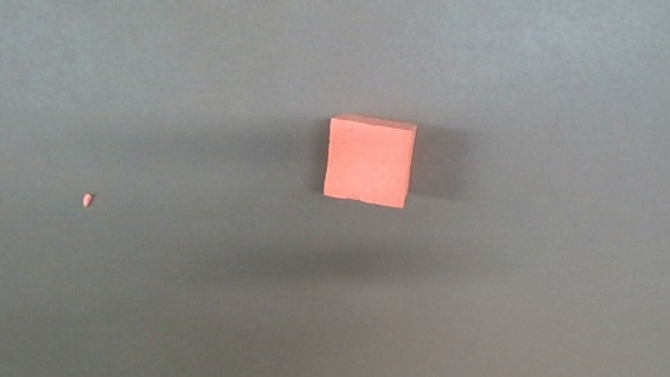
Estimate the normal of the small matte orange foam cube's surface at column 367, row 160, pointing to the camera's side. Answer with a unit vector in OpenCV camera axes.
(-0.24, 0.17, -0.96)
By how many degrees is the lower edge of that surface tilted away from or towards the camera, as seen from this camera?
away from the camera by 7°
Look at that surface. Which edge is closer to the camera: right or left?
the right edge
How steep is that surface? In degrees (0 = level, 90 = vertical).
2°
